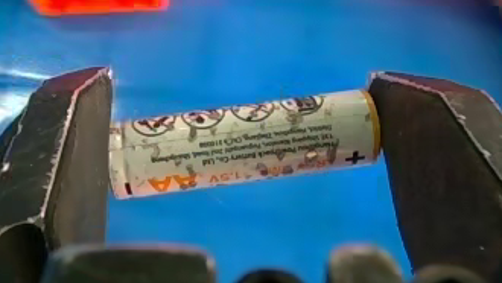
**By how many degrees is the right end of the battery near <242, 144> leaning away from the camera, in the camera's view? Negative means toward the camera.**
2

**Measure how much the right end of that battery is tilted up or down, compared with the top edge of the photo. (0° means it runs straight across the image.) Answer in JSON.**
{"direction": "up", "degrees": 8}

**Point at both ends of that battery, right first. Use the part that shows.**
<379, 125> and <109, 161>

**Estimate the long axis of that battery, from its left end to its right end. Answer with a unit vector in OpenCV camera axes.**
(0.99, -0.13, 0.04)

